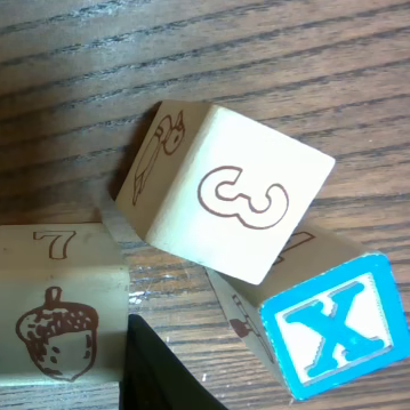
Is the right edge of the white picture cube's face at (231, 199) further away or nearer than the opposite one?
Further away.
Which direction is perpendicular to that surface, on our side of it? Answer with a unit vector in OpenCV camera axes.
[0.42, 0.29, -0.86]
